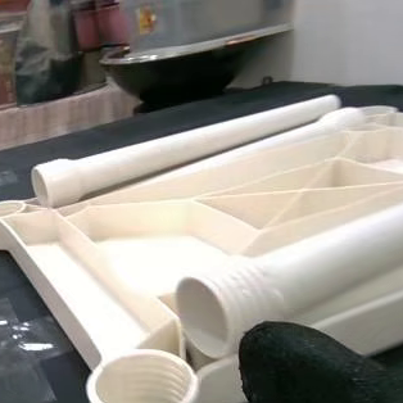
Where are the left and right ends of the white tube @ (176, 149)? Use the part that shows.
(34, 190) and (339, 102)

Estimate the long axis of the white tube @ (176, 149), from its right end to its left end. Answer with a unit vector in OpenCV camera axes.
(-0.79, 0.25, -0.56)

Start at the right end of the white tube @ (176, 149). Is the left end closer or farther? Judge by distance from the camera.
closer

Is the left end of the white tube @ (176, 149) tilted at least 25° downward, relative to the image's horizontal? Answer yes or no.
no

